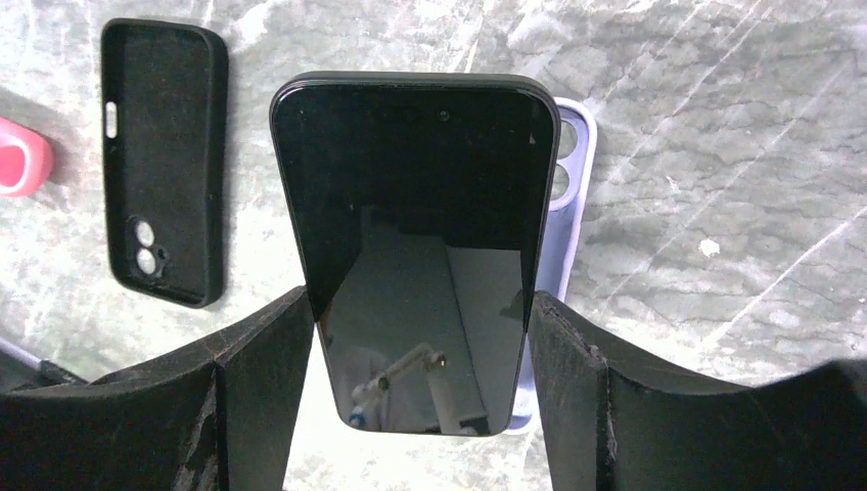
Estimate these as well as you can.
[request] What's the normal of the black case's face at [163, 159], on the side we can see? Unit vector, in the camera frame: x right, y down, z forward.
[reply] [-0.32, 0.20, -0.93]
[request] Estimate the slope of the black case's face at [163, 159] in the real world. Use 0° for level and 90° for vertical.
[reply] 0°.
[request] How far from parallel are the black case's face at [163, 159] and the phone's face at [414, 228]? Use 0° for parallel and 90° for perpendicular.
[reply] 24°.
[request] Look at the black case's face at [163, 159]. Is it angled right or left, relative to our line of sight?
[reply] Left.
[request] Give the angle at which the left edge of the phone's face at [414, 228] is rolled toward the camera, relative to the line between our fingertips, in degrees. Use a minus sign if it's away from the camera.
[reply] -3
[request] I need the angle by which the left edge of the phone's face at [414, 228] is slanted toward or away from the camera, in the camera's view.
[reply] Away by 7°.
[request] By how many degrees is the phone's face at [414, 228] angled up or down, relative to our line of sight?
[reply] Down by 29°.
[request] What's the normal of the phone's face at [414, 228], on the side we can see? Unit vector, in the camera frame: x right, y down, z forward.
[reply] [-0.07, 0.52, -0.85]
